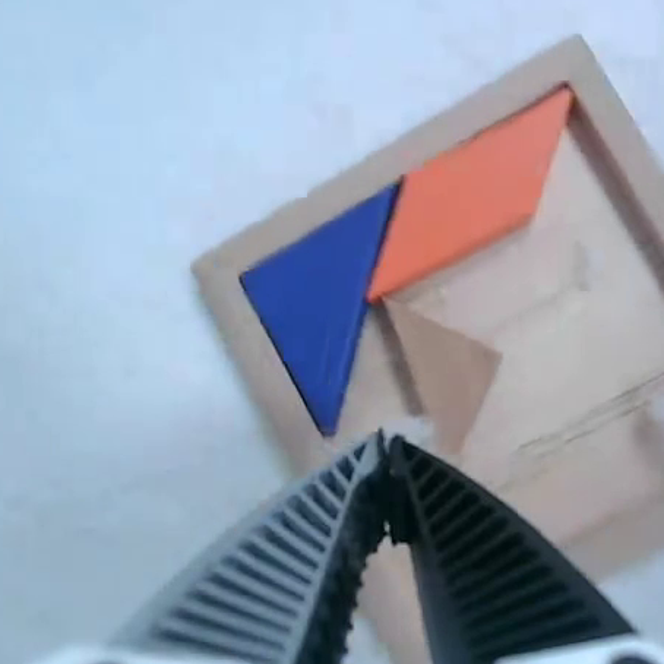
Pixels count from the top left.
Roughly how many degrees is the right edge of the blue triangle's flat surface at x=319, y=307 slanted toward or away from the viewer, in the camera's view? toward the viewer by 13°
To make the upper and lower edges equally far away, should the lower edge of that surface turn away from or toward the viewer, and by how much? turn it away from the viewer by 4°
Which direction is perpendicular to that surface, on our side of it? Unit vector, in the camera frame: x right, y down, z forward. (-0.20, -0.04, -0.98)
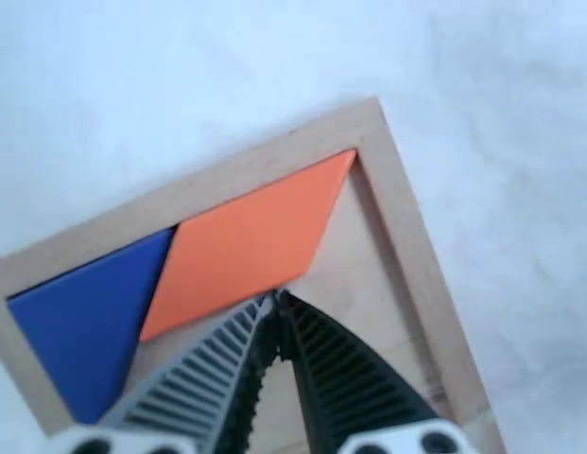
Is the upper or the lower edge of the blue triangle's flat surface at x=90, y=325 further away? the lower edge
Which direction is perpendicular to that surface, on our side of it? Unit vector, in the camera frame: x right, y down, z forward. (-0.02, 0.18, -0.98)
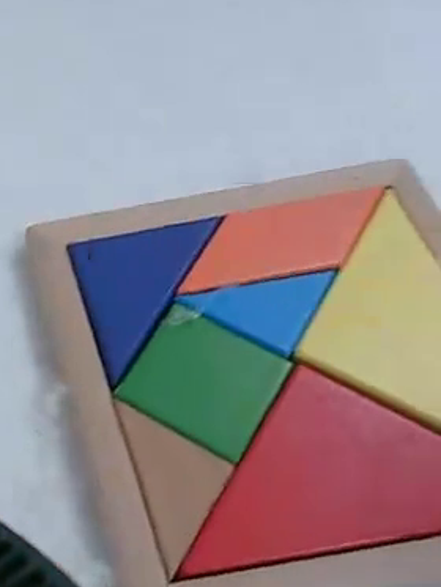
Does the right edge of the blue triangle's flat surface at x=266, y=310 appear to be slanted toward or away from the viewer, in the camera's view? away from the viewer
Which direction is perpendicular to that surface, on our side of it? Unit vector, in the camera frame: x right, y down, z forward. (0.20, -0.57, -0.80)
